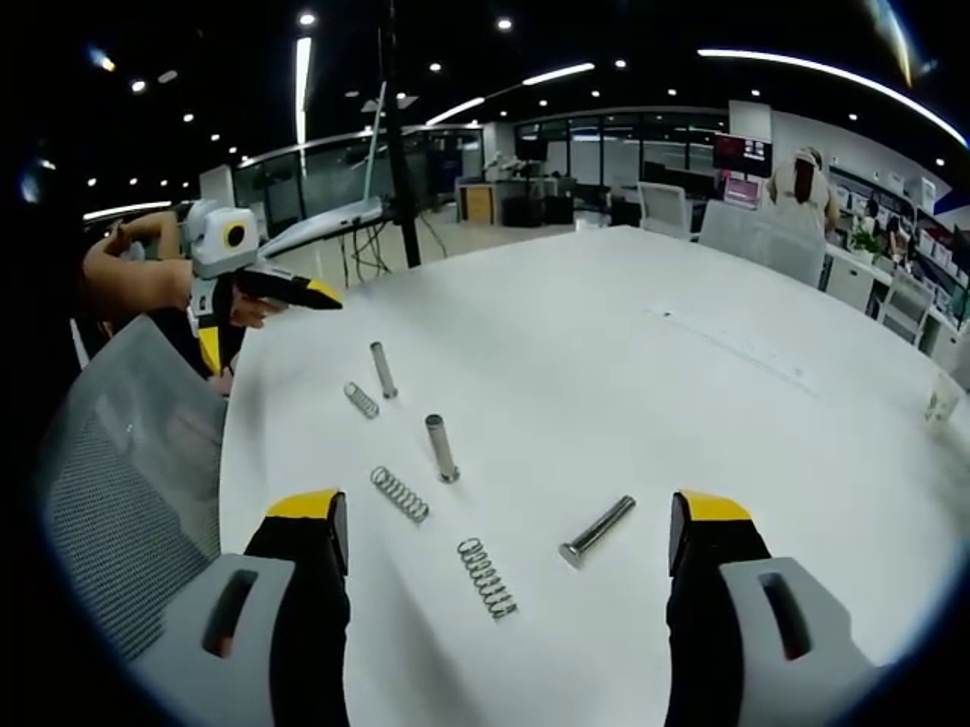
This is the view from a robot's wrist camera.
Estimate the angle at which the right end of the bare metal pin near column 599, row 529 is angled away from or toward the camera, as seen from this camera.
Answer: Away by 26 degrees.
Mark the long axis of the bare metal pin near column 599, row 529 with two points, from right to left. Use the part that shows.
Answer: column 631, row 497 and column 565, row 558
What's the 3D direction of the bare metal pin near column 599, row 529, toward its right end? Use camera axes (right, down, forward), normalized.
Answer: (0.82, -0.39, 0.43)
